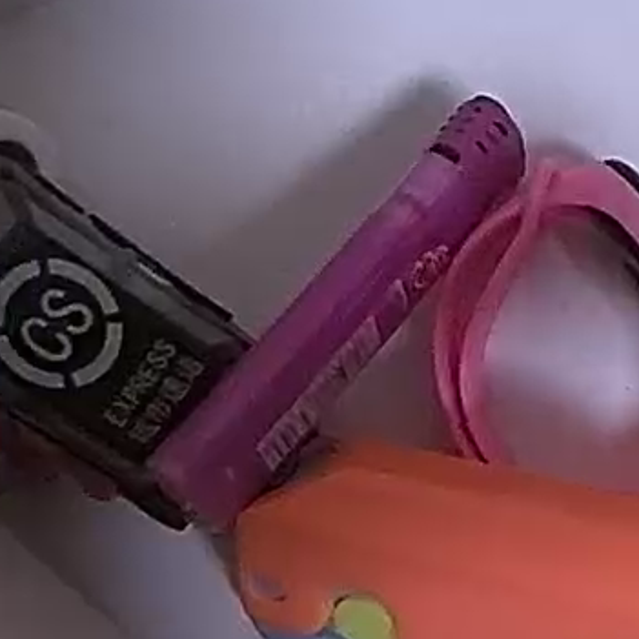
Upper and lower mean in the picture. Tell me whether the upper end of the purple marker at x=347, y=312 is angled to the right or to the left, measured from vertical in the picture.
right
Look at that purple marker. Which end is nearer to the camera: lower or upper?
lower
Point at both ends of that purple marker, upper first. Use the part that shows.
x=509, y=111 and x=180, y=507
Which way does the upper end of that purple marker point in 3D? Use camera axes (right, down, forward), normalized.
x=0.62, y=-0.75, z=0.25
